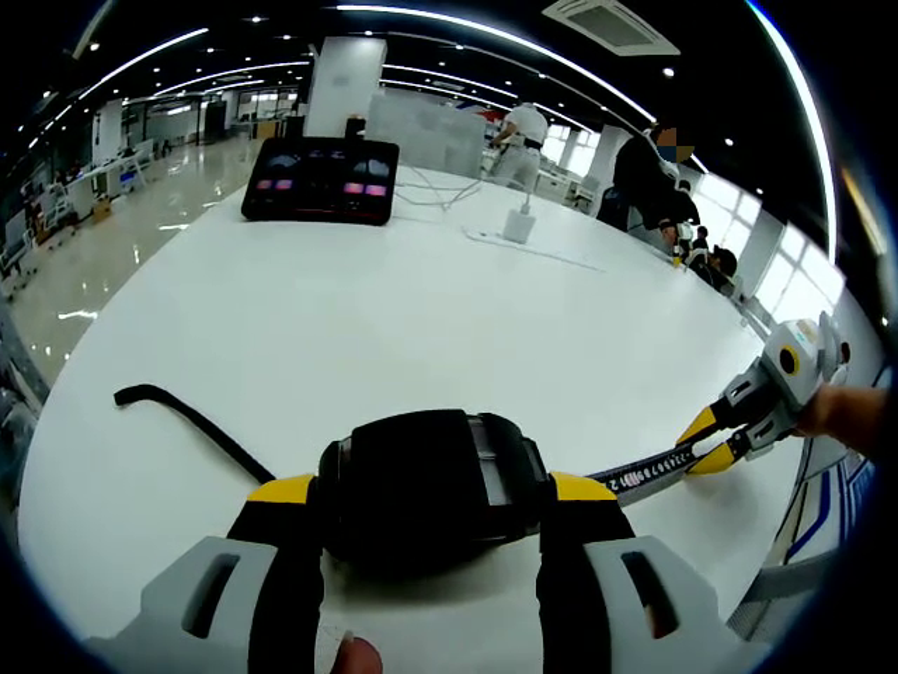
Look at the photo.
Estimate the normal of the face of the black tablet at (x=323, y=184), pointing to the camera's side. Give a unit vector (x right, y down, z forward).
x=0.31, y=0.01, z=-0.95

